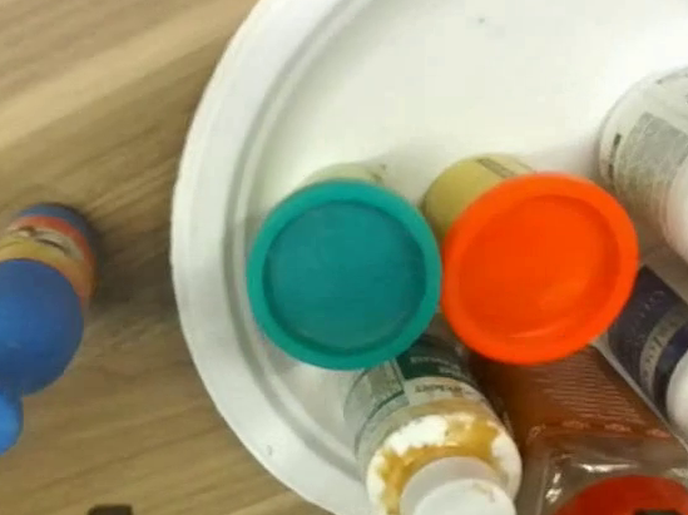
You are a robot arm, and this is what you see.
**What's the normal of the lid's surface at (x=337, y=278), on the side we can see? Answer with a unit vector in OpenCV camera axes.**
(0.01, 0.29, -0.96)

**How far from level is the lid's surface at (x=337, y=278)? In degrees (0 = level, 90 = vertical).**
7°

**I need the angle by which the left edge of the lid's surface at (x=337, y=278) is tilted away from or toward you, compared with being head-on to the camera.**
0°

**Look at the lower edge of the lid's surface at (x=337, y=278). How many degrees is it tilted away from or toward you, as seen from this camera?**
away by 18°

